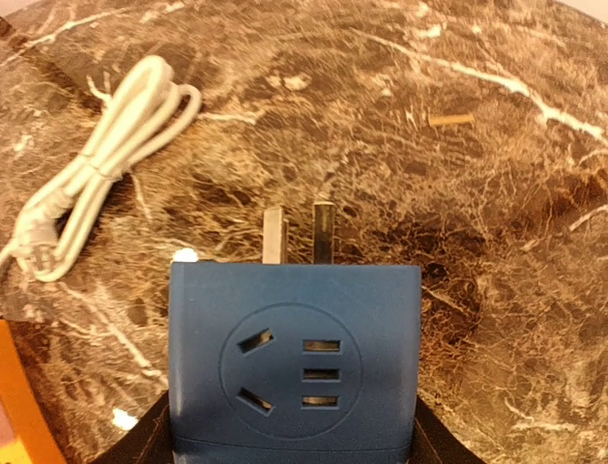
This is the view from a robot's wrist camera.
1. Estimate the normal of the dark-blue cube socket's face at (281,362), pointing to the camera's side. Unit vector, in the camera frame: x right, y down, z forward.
(-0.01, -0.13, -0.99)
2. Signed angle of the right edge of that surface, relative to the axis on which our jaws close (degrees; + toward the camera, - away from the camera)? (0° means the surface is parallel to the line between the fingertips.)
2
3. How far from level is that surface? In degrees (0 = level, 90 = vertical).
8°.
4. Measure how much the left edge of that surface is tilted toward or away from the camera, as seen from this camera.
Away from the camera by 4°.
